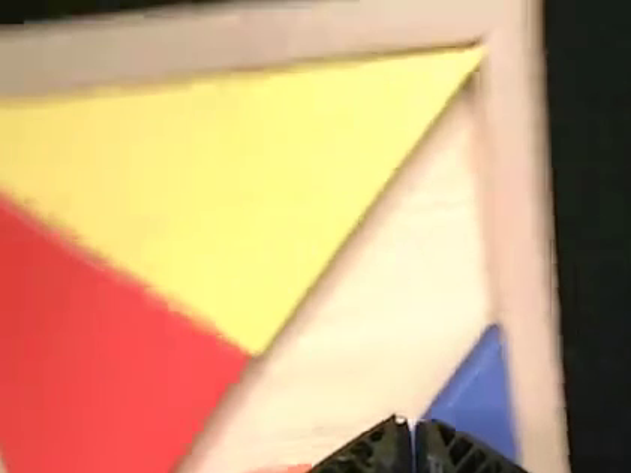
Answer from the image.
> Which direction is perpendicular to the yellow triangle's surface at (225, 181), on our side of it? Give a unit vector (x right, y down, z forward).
(0.01, 0.09, -1.00)
